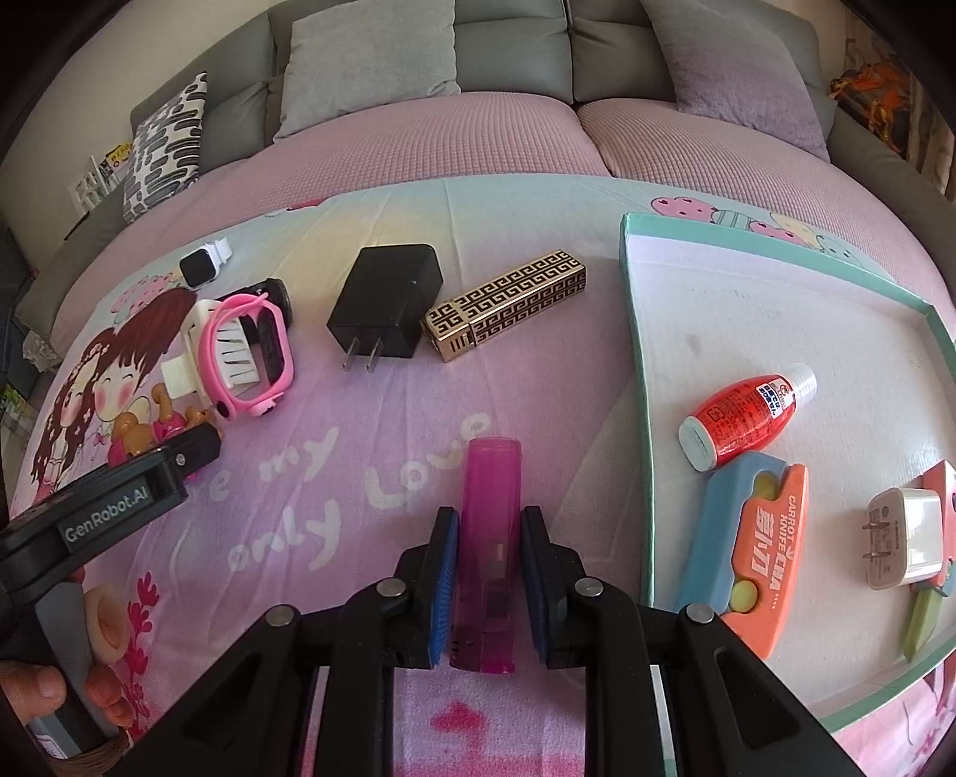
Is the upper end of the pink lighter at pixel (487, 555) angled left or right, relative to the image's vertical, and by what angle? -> 6 degrees right
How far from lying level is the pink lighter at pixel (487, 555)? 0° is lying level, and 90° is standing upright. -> 4 degrees
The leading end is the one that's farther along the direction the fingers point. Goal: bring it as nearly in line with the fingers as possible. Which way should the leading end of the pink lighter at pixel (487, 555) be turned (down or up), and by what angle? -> turn it 51 degrees down
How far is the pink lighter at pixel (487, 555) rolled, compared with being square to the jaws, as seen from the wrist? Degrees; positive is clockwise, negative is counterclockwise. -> 7
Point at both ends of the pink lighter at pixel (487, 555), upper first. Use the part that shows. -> (499, 437) and (474, 672)
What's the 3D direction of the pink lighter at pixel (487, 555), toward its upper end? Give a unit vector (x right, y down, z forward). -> [0.11, -0.87, 0.48]
